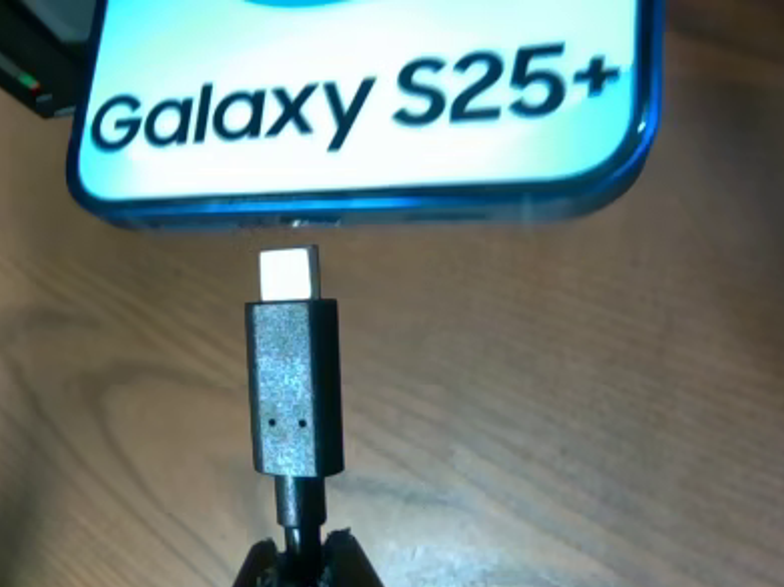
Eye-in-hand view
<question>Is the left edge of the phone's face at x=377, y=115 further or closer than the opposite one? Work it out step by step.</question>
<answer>Normal (right, down, forward): [-0.18, -0.18, -0.97]
Result: further</answer>
